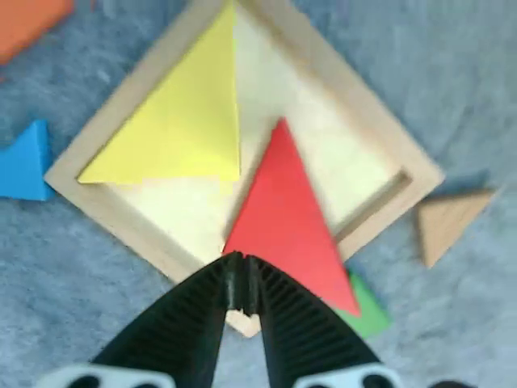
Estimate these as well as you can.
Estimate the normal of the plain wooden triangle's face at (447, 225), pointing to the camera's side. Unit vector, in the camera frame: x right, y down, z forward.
x=-0.02, y=0.34, z=-0.94
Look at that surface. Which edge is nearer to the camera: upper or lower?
The upper edge
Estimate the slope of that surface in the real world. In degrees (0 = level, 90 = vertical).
0 degrees
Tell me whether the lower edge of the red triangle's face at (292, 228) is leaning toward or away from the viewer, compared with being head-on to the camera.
Away from the viewer
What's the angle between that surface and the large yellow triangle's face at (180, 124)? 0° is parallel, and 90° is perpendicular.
5 degrees
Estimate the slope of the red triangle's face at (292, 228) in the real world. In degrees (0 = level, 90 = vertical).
3 degrees
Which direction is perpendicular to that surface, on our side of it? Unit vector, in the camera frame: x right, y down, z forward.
x=-0.07, y=0.36, z=-0.93
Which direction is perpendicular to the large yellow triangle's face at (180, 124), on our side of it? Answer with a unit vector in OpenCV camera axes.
x=-0.02, y=0.30, z=-0.95
